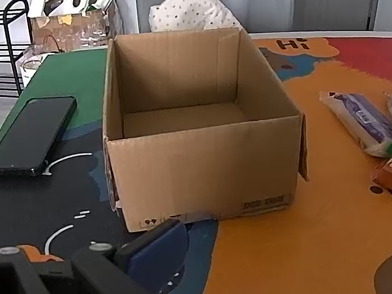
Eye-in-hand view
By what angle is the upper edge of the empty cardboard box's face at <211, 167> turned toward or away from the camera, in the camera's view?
38° toward the camera
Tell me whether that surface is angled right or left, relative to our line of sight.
Right
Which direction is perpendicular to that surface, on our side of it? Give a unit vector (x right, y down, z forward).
x=0.14, y=0.57, z=-0.81
